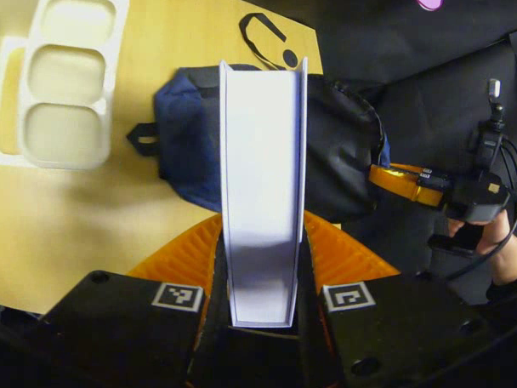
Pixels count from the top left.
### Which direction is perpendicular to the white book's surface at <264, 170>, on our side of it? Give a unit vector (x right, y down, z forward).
[0.00, 0.34, -0.94]

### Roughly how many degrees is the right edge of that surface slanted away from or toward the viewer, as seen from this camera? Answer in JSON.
{"direction": "away", "degrees": 2}

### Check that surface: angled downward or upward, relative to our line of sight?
down

